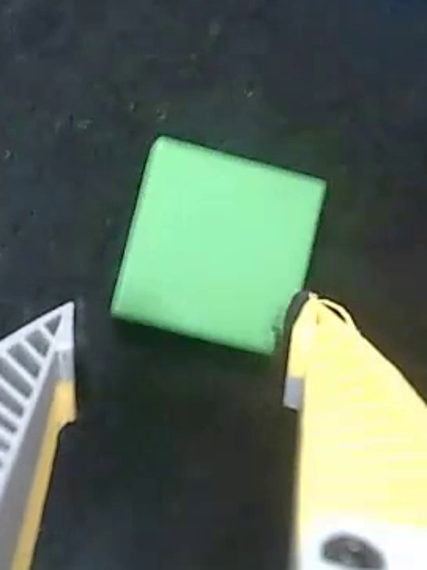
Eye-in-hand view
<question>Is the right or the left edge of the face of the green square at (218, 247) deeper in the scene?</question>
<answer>Right</answer>
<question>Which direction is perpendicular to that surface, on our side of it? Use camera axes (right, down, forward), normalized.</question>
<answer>[0.20, 0.00, -0.98]</answer>
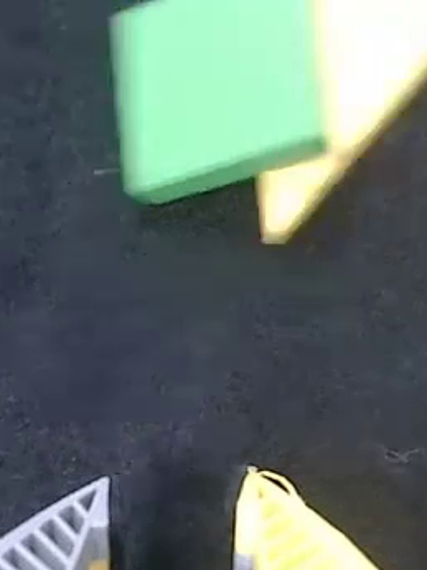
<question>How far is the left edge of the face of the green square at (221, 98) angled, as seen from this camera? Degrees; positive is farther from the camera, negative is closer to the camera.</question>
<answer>6</answer>
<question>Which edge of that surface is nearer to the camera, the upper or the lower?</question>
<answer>Lower</answer>
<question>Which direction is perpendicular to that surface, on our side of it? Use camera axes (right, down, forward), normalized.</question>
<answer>[-0.10, -0.24, -0.97]</answer>
